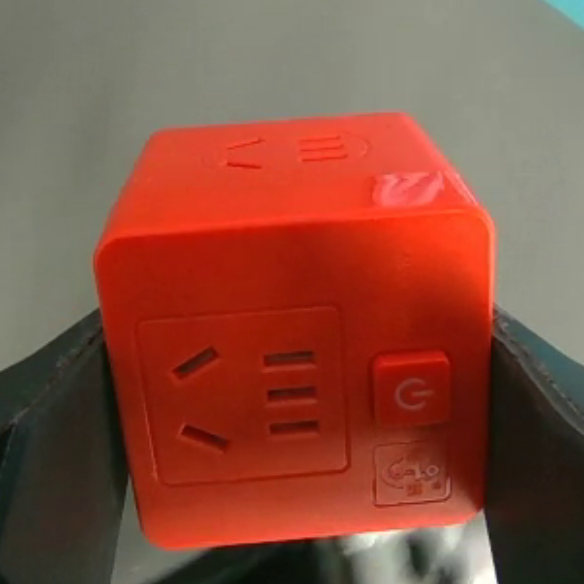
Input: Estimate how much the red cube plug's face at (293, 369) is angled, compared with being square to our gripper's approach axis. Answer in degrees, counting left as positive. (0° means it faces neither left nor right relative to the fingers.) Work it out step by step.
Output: Normal (right, down, forward): [0.05, 0.43, -0.90]
Fingers: [0.02, -0.82, 0.57]
Result: -5
